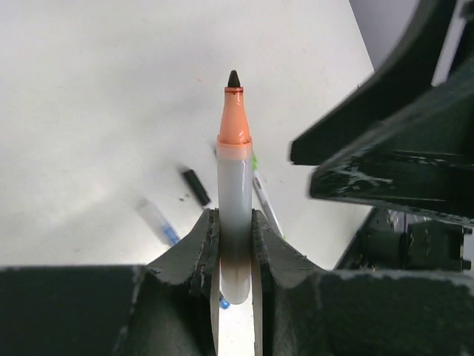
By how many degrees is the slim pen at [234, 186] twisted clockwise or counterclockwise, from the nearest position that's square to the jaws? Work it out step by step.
Ends: upper [232, 70]; lower [236, 303]
Axis, lower to upper (right, down, forward): [-0.02, -0.96, -0.27]
Fingers: [0.01, -0.76, 0.65]
Result: 1 deg counterclockwise

